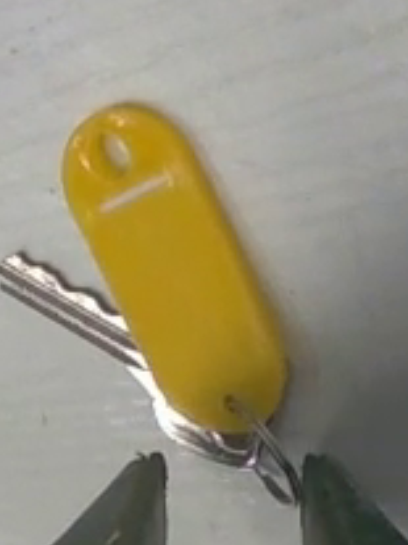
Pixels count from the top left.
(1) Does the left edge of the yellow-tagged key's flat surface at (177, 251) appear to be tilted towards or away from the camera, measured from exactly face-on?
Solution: away from the camera
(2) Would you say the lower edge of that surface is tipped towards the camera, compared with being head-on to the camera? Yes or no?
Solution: no
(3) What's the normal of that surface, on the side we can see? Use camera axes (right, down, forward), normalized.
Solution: [-0.42, 0.35, -0.84]
